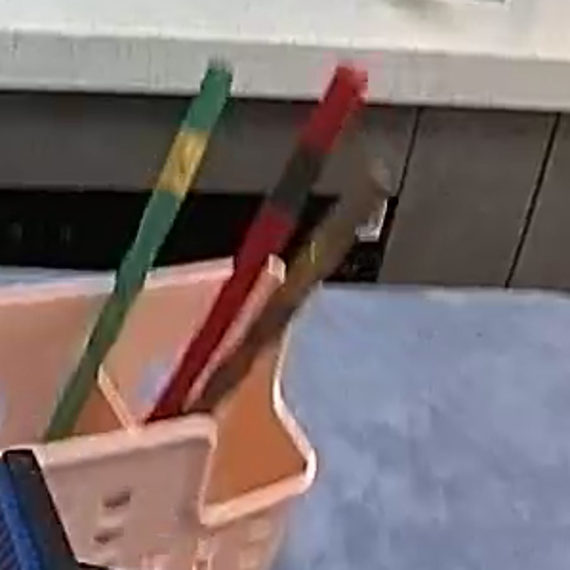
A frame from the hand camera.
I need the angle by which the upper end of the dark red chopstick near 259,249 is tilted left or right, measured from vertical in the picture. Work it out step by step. Ends: upper 355,67; lower 154,426
Result: right by 29 degrees
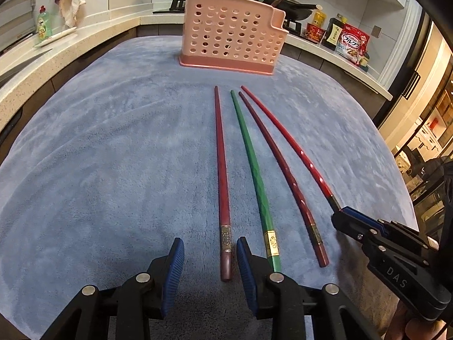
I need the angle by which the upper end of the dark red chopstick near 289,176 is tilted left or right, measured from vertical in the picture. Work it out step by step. Ends: upper 239,92; lower 325,266
Result: left by 26 degrees
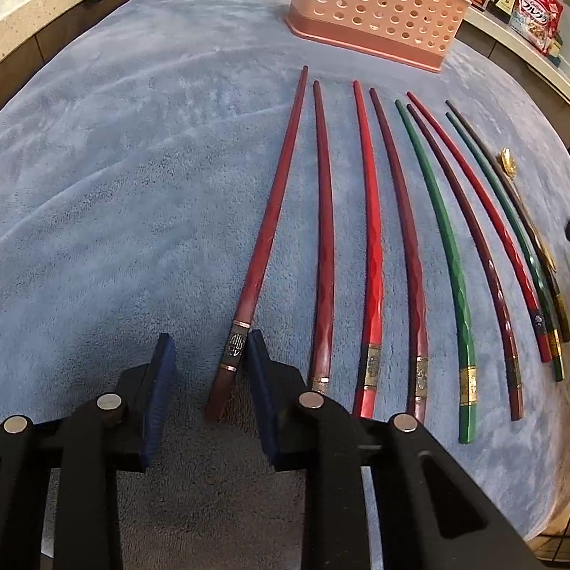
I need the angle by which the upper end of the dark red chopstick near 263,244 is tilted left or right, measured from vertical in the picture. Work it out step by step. Ends: upper 305,66; lower 210,421
Result: right by 15 degrees
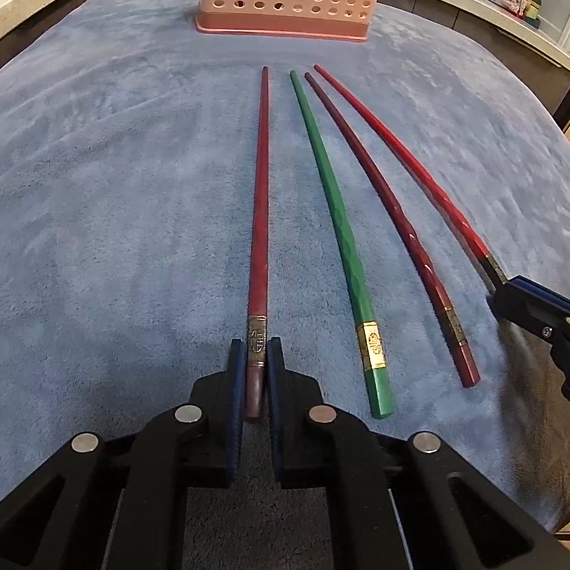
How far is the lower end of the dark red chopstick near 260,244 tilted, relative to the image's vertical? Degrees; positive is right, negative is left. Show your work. Ends: lower 253,421; upper 265,66
Result: -2
